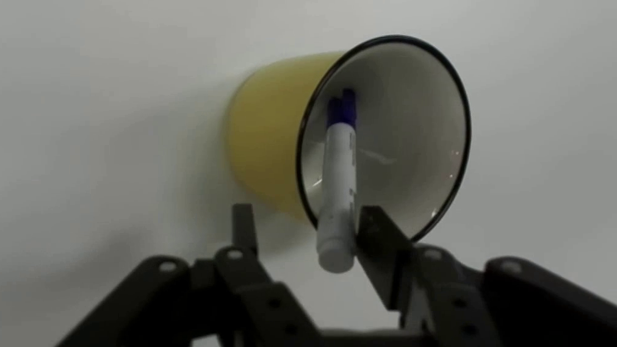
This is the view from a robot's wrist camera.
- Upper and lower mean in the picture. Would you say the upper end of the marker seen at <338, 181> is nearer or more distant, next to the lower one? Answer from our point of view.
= more distant
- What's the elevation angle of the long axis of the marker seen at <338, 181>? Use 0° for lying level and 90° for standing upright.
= 45°
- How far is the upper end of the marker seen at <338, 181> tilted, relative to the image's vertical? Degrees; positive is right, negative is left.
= 2
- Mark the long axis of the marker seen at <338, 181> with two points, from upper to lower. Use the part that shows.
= <342, 89> and <335, 272>
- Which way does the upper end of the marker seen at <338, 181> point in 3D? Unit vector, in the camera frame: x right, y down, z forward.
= (0.07, -0.61, 0.79)
